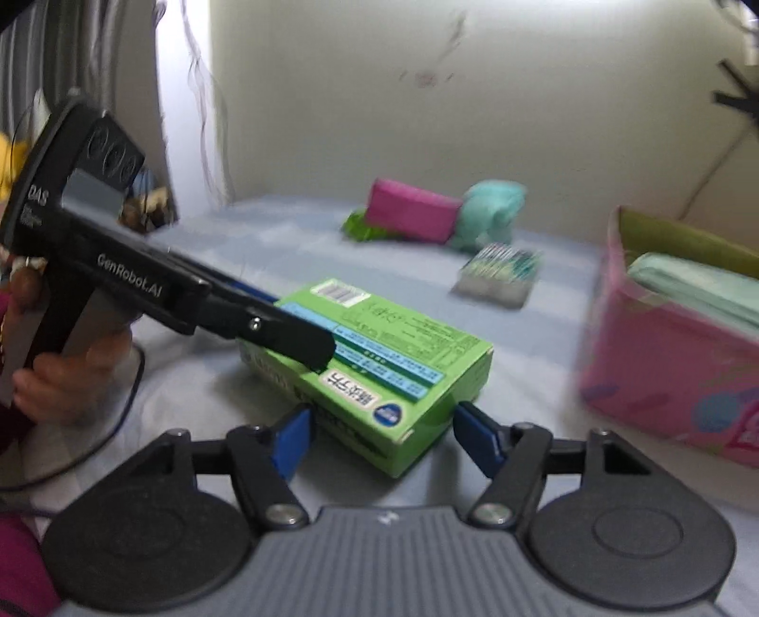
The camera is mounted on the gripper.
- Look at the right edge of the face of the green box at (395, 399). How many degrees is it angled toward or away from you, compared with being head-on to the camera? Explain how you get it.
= Normal (right, down, forward): [-0.12, -0.75, -0.66]
Result: Toward me by 6°
